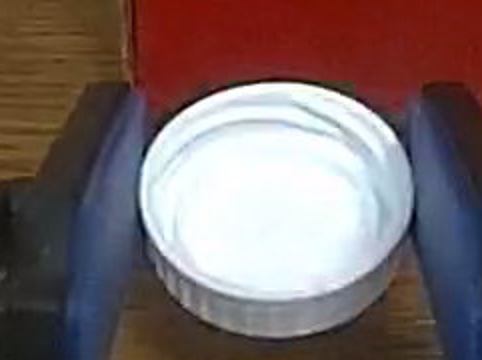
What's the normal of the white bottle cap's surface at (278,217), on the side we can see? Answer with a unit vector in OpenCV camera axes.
(-0.03, -0.42, -0.91)

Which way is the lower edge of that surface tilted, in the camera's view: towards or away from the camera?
towards

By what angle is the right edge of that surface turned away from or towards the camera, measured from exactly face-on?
0 degrees

